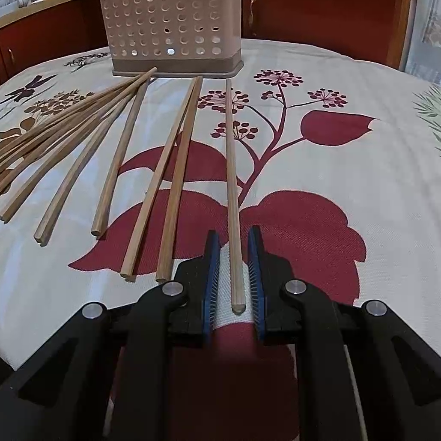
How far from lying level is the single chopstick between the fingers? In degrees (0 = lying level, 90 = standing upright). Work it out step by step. Ends: upper (227, 79); lower (238, 315)
Axis, lower to upper (right, down, forward): [0.00, -0.78, 0.63]
Up: [-0.06, -0.61, -0.79]
Result: 2 degrees
